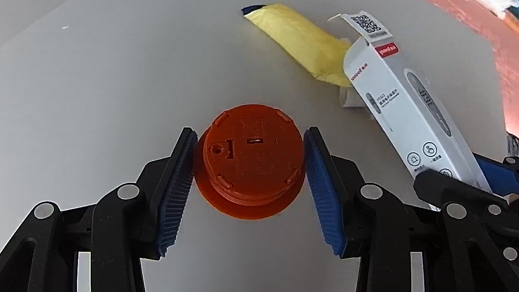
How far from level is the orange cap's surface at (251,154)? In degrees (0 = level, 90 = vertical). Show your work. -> Normal (right, down, forward): (0.14, -0.31, -0.94)
Up: (0.20, -0.43, -0.88)
Result: 8°
